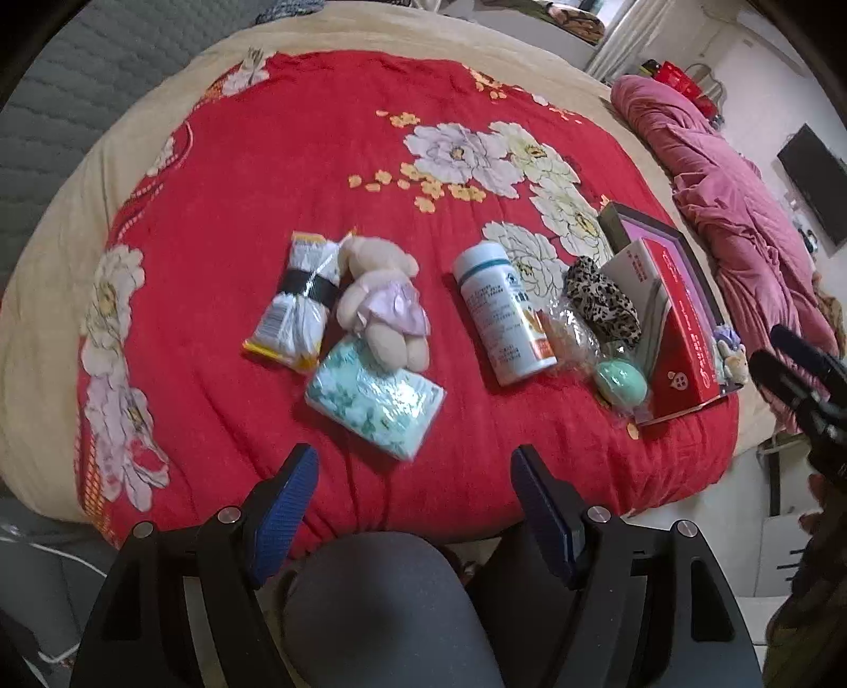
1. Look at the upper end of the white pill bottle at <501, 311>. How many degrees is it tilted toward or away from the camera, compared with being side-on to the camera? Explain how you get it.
Ends: upper <472, 246>; lower <527, 378>
Axis, lower to upper (right, down, forward): (-0.31, -0.92, 0.24)
Result: Away by 15°.
